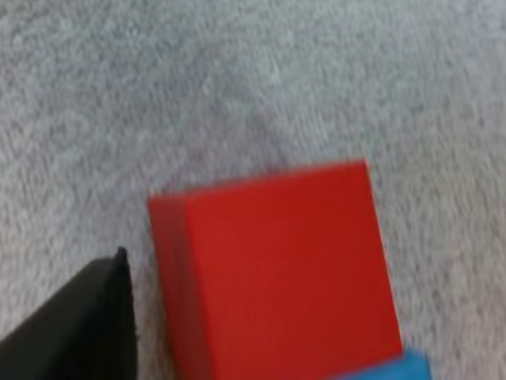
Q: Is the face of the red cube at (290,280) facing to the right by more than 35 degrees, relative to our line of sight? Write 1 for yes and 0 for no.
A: 0
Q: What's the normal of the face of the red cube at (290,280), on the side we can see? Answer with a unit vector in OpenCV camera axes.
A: (0.29, -0.01, -0.96)
